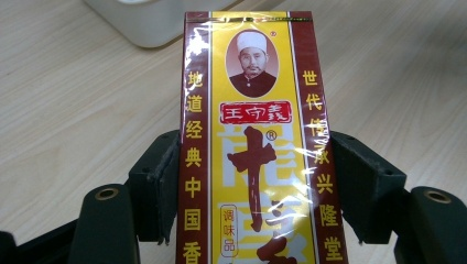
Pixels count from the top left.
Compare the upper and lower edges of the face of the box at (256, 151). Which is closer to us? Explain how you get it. Normal (right, down, forward): x=0.03, y=-0.31, z=-0.95
Result: Lower
